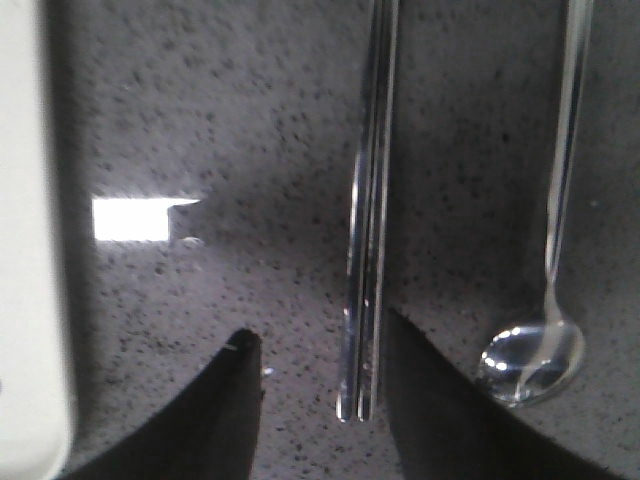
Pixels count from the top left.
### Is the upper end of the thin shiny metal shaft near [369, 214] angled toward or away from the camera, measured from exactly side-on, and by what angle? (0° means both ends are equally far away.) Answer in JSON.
{"direction": "toward", "degrees": 14}

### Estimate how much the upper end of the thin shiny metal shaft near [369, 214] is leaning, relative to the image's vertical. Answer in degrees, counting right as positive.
4

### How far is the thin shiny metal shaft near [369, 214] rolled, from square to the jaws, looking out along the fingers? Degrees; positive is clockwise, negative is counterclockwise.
4

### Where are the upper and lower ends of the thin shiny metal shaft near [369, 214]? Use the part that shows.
[384, 0] and [355, 421]

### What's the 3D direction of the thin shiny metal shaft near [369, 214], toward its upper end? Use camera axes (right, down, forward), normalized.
(0.04, -0.96, -0.27)

